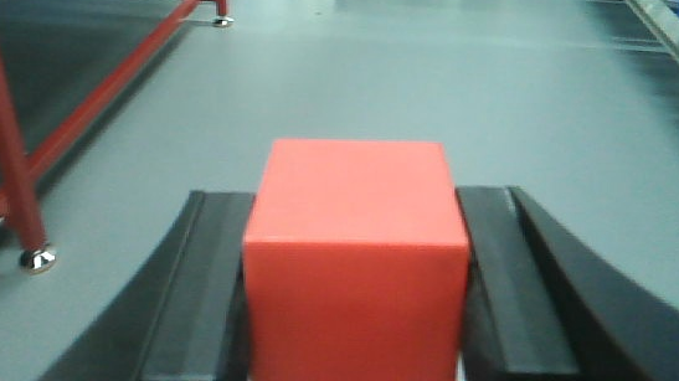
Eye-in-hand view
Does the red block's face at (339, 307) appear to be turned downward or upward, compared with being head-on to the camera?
Down
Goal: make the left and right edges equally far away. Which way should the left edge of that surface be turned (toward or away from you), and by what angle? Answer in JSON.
{"turn": "toward", "degrees": 1}
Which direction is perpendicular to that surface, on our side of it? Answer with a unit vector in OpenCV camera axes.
[-0.02, 0.50, -0.87]
